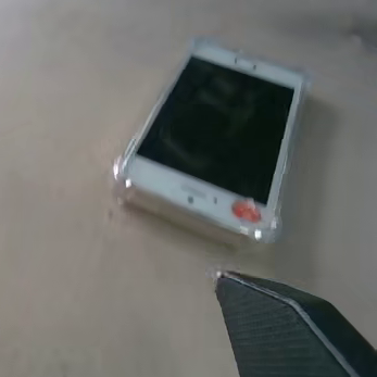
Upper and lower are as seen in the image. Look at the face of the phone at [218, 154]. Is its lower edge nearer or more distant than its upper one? Nearer
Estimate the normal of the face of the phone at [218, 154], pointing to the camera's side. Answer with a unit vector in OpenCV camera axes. (0.33, -0.70, -0.64)
